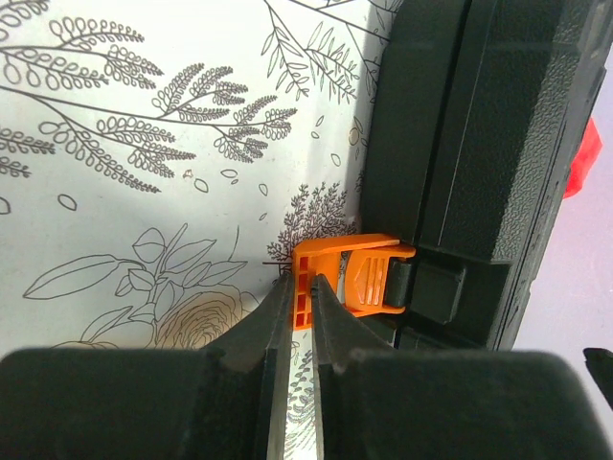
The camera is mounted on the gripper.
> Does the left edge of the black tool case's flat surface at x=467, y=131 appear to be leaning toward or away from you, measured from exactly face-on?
away
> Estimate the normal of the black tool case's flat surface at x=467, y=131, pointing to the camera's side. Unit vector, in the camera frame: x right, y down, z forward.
(-0.68, 0.13, -0.72)
